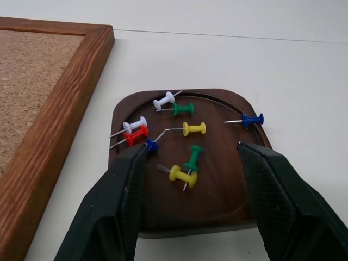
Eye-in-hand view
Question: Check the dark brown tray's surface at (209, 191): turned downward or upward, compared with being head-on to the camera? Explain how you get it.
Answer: Normal (right, down, forward): (0.04, -0.70, -0.71)
Result: Up.

